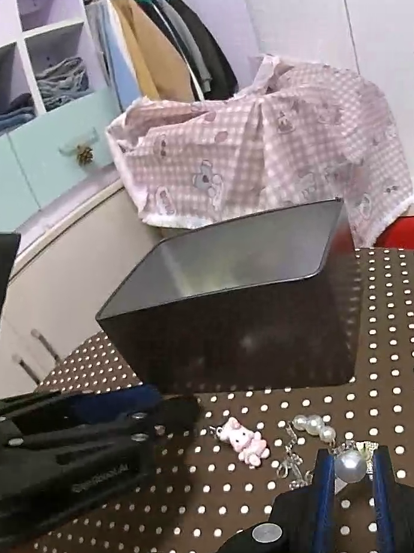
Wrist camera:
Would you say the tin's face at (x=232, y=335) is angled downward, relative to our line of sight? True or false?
True
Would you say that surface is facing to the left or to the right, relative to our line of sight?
Left
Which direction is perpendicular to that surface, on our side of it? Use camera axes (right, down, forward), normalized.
x=-0.36, y=0.56, z=-0.75
